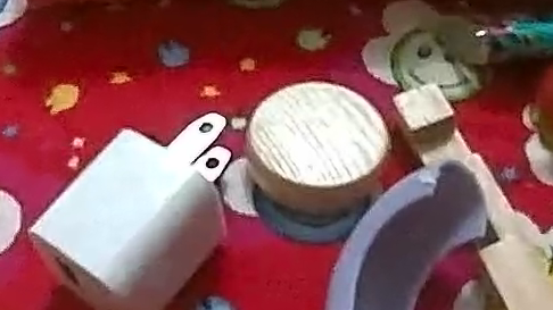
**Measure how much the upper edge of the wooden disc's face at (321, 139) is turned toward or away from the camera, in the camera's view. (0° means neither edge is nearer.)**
Away by 39°

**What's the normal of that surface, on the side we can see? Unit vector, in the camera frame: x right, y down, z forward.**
(0.04, -0.60, -0.80)

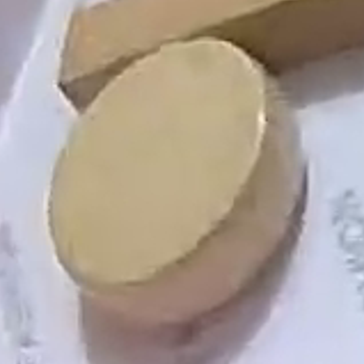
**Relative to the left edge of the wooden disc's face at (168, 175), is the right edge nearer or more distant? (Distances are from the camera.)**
Nearer

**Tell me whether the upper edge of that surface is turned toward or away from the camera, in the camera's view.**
Away

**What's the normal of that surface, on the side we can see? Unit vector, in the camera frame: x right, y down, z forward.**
(-0.51, -0.47, -0.72)

